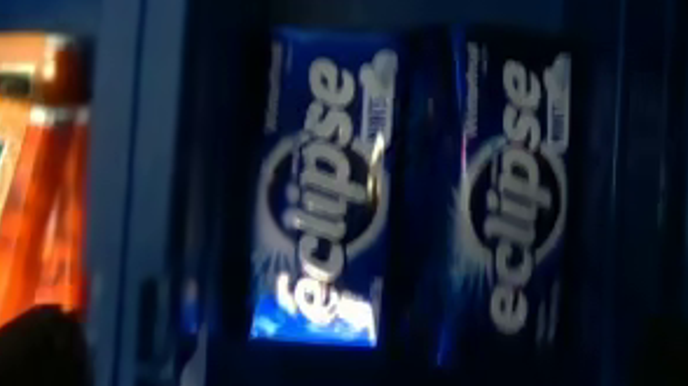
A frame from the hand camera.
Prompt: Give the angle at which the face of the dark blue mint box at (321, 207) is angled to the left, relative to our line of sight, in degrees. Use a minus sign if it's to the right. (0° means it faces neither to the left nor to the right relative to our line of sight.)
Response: 5

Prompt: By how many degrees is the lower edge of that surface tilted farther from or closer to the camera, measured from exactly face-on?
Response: 7 degrees farther from the camera

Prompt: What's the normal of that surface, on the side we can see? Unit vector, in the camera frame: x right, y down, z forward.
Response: x=-0.05, y=0.10, z=-0.99

